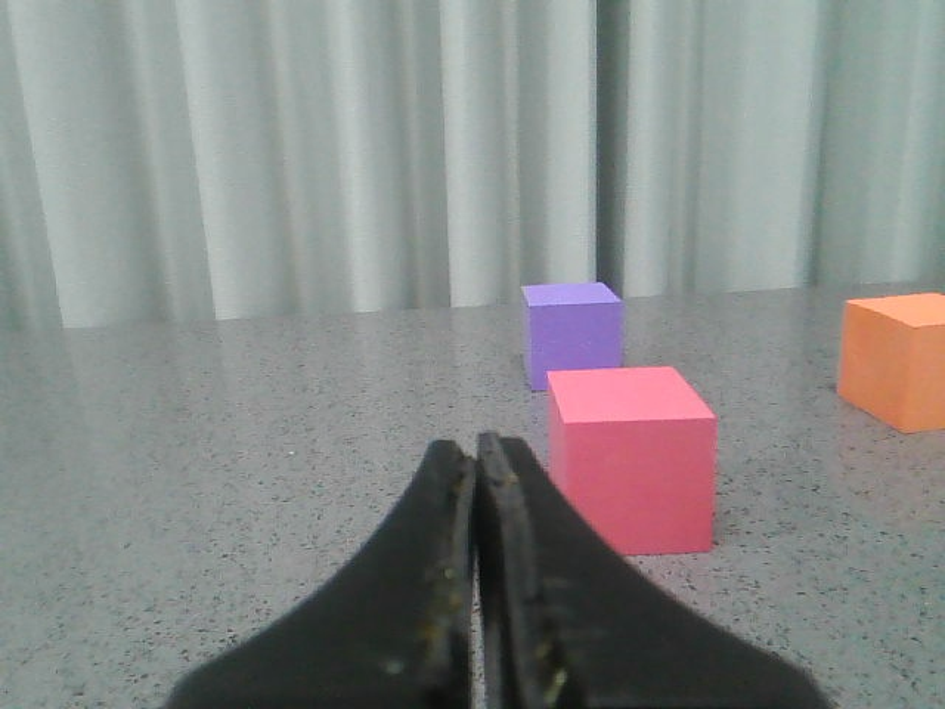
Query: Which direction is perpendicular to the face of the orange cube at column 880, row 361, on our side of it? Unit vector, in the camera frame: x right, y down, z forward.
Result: (-0.99, 0.11, -0.12)
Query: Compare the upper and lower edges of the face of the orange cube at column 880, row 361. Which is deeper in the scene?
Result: lower
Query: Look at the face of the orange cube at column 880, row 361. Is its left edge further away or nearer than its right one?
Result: further away
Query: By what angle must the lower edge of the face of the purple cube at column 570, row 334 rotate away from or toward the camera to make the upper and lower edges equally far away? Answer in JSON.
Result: {"turn": "toward", "degrees": 18}
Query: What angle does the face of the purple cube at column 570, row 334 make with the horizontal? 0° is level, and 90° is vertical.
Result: 89 degrees
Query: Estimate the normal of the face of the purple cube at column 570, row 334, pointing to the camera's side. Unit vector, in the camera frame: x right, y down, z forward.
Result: (0.04, 0.32, -0.94)
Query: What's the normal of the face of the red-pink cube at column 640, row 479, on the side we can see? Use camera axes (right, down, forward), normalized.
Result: (-0.02, 0.33, -0.94)
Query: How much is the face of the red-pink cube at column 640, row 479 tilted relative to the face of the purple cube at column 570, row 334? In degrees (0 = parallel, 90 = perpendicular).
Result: 3 degrees
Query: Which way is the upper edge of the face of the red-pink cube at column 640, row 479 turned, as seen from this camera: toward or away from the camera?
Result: toward
